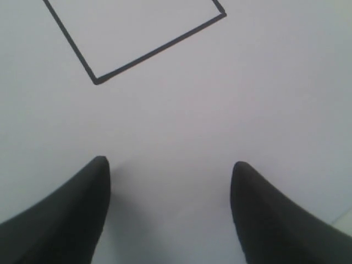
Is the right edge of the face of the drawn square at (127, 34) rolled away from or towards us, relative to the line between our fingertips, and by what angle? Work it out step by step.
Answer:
Normal (right, down, forward): x=0.05, y=-0.23, z=-0.97
Line between the fingertips: x=1.00, y=0.02, z=0.02
Result: Away by 1 degree
